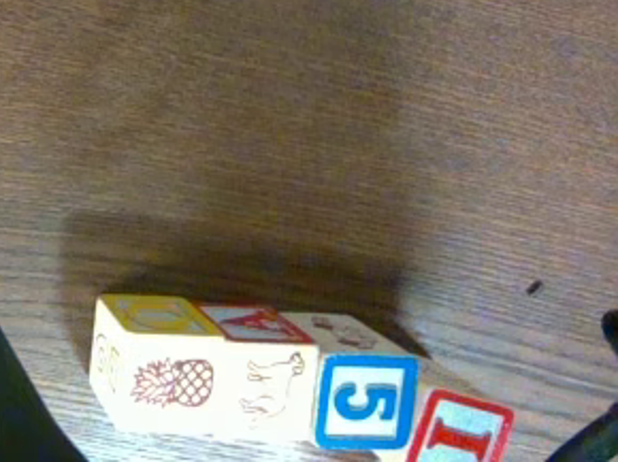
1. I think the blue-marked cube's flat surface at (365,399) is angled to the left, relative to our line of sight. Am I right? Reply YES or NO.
NO
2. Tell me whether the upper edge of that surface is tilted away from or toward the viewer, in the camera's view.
Toward.
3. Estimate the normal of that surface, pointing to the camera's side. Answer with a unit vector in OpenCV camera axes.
(0.52, 0.26, -0.81)
